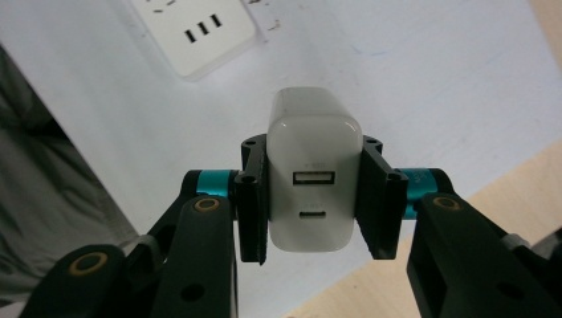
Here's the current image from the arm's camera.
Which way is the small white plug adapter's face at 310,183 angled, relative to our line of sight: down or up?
down
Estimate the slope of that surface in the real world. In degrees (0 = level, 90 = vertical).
15 deg
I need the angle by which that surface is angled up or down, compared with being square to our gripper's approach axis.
down by 2 deg
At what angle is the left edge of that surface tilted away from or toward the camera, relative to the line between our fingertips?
toward the camera by 1 deg
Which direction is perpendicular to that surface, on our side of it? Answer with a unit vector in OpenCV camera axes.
[0.02, 0.34, -0.94]
